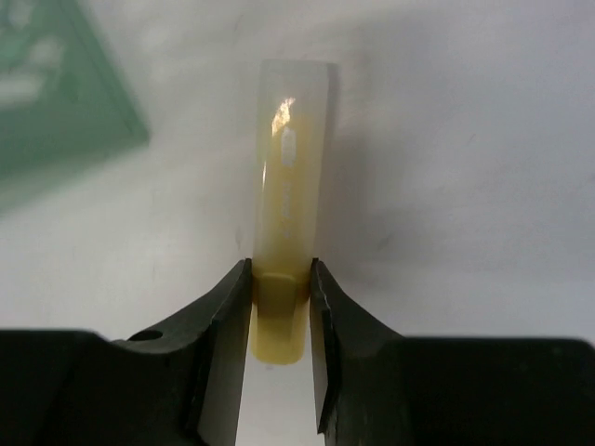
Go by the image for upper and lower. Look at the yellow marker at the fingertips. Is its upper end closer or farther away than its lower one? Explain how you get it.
Ends: upper [297, 60]; lower [276, 364]
Axis, lower to upper (right, down, forward): (0.07, -0.99, -0.15)
Result: Closer.
